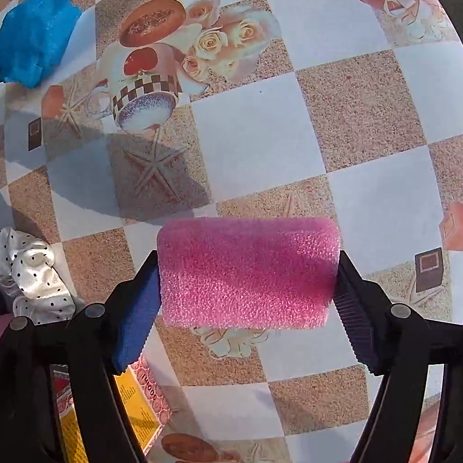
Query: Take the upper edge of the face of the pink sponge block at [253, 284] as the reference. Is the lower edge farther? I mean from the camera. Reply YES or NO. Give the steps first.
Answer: Normal (right, down, forward): (-0.07, 0.18, -0.98)
Result: YES
